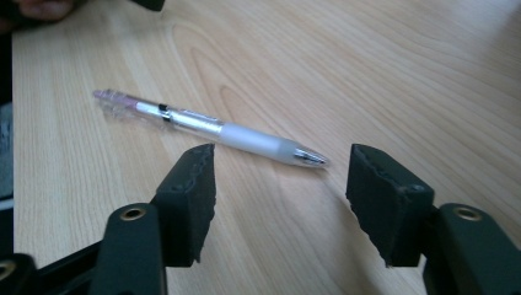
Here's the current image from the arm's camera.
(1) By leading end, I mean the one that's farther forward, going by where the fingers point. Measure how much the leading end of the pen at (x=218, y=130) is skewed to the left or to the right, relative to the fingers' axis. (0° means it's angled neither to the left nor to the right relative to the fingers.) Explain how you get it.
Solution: Ends: left (x=94, y=91); right (x=327, y=165)
Axis, right to left (right, down, forward): [-0.90, -0.29, 0.34]
Fingers: [-0.01, -0.31, 0.95]
Result: to the left by 65 degrees
